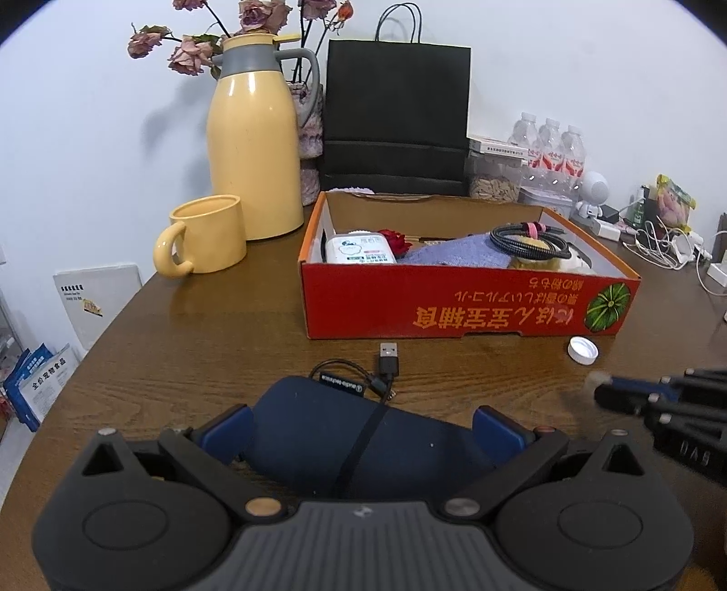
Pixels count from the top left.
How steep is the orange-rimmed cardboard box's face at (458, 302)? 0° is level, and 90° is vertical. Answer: 87 degrees
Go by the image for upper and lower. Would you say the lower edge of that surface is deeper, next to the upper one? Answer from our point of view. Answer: yes
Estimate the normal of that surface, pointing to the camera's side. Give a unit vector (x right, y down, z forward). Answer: [0.03, 0.56, -0.83]
